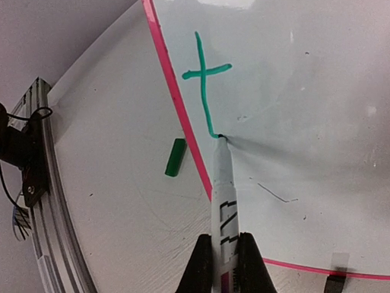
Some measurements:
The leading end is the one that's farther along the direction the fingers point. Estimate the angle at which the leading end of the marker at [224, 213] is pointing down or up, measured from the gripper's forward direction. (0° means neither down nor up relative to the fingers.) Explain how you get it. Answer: Ends: upper [222, 135]; lower [226, 292]
Axis, lower to upper (right, down, forward): x=0.07, y=-0.67, z=0.74
Fingers: x=0.10, y=-0.56, z=0.82
Result: 8° up
